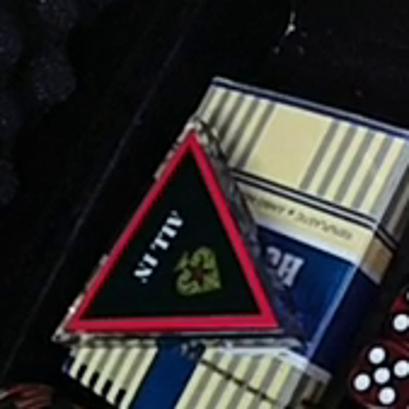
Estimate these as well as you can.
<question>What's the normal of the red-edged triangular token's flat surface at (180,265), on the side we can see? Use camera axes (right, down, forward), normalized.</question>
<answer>[-0.50, -0.40, -0.77]</answer>
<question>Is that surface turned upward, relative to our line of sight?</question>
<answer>Yes</answer>
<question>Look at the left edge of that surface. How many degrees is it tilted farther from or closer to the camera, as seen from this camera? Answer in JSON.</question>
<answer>{"direction": "farther", "degrees": 34}</answer>
